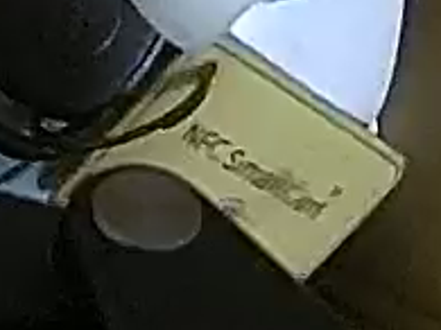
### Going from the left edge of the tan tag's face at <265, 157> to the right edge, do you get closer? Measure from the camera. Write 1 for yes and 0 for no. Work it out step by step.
Normal (right, down, forward): [0.44, 0.43, -0.79]
Result: 0

